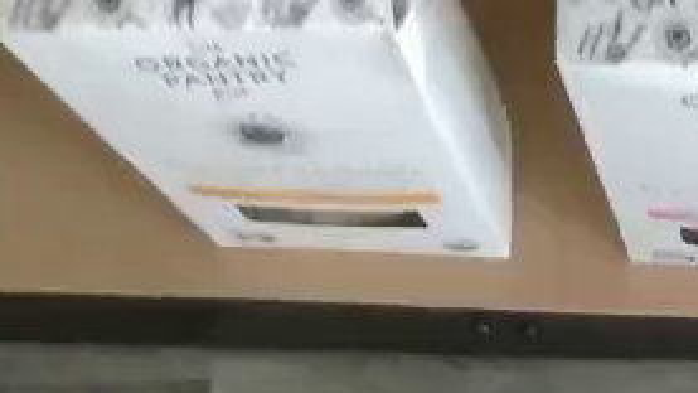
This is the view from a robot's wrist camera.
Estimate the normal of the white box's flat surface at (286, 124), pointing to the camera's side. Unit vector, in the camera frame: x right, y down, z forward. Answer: x=-0.07, y=0.93, z=-0.37
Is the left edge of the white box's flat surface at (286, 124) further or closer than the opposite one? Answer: further
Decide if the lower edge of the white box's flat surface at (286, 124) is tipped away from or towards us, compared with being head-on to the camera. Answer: away
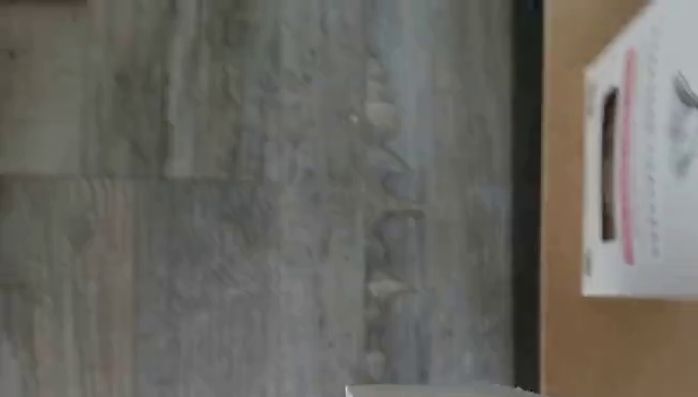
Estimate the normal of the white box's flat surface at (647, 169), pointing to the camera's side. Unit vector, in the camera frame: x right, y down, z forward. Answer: x=-1.00, y=0.00, z=0.01
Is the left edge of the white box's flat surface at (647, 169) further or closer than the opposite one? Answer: further
